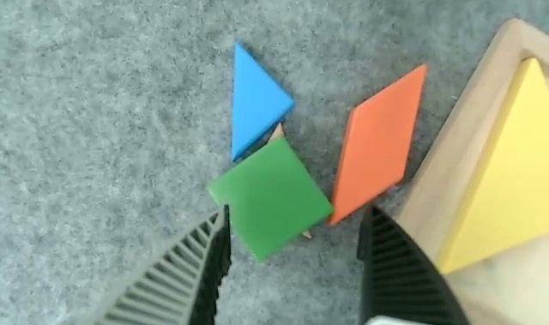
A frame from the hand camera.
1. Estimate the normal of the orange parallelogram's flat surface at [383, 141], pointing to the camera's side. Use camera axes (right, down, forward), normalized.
(0.03, 0.02, -1.00)
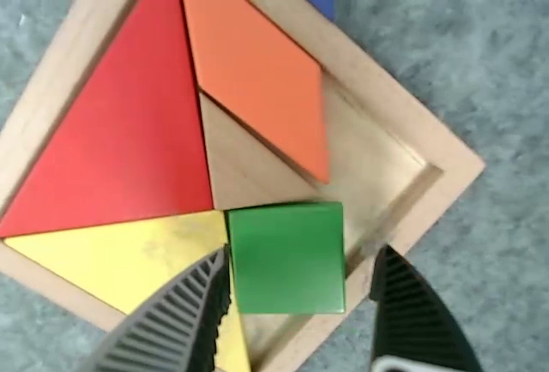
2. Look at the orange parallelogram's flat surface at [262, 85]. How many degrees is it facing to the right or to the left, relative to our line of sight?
Right by 5 degrees
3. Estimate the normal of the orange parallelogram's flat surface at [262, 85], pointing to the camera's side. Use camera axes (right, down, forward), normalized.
(0.11, 0.33, -0.94)
